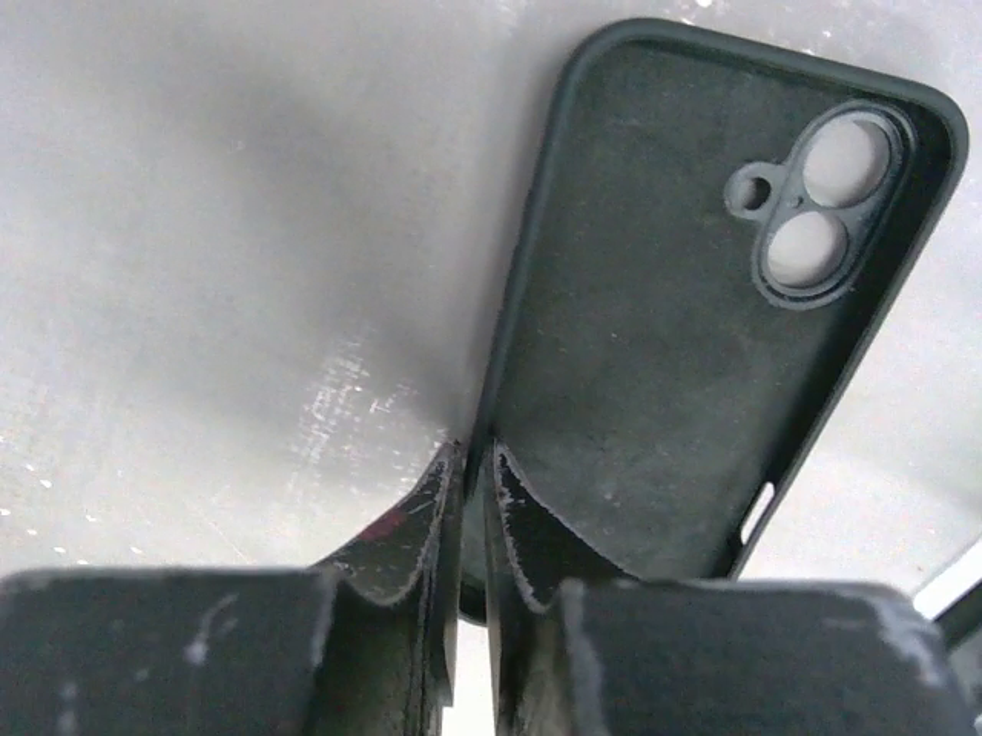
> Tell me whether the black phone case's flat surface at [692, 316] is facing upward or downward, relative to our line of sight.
down
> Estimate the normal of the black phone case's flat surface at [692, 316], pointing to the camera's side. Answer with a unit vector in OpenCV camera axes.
(-0.03, 0.45, -0.89)
